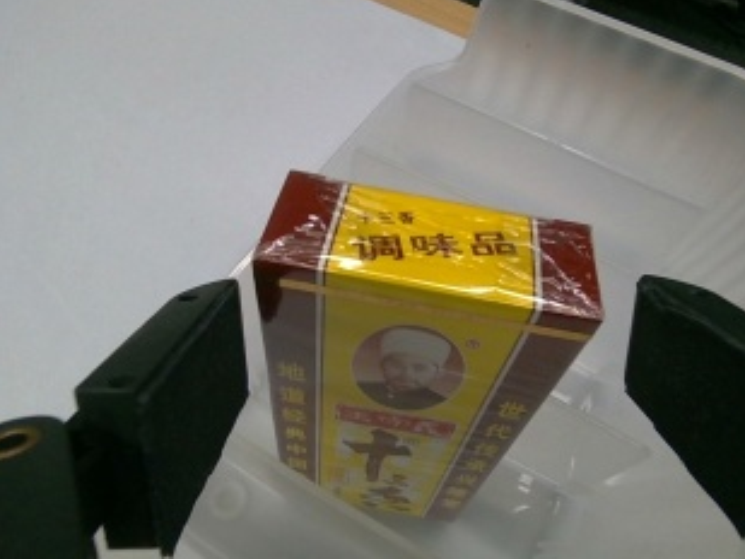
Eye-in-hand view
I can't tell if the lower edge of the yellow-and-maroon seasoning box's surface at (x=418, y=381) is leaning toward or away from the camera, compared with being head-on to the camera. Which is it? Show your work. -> Normal (right, down, forward): (-0.16, 0.76, -0.63)
Result: Away
